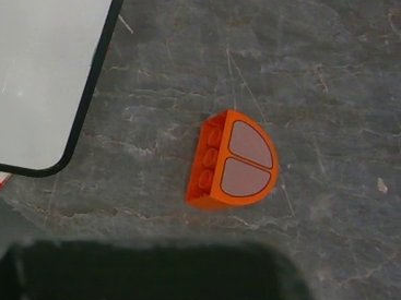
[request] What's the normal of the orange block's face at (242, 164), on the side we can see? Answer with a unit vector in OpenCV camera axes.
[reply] (0.50, -0.25, -0.83)
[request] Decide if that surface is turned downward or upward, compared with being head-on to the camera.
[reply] Up
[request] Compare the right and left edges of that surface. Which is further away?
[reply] Right
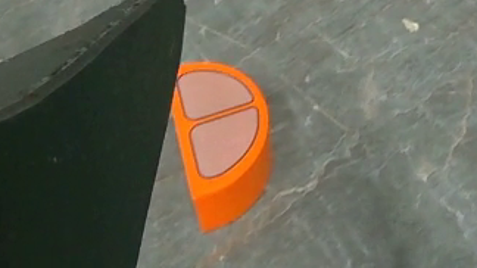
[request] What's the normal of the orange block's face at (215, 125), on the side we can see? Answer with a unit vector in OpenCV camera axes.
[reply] (-0.11, -0.50, -0.86)
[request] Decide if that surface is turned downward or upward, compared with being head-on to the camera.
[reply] Up
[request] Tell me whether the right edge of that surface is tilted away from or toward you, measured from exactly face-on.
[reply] Toward
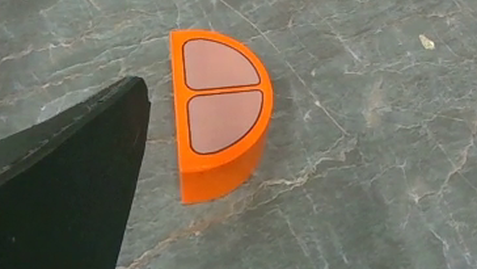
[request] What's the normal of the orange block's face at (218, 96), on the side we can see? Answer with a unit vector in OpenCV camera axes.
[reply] (0.04, -0.46, -0.88)
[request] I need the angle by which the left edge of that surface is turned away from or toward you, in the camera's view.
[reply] Toward by 1°
